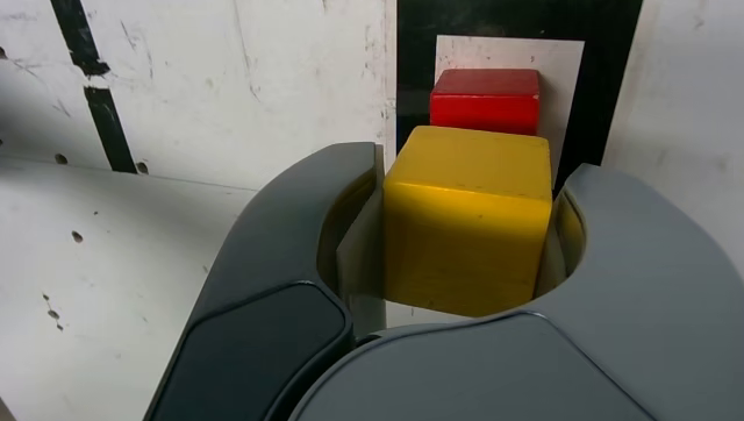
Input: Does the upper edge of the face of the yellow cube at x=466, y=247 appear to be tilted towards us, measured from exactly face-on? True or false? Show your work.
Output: Normal (right, down, forward): [-0.31, 0.46, -0.83]
Result: True.
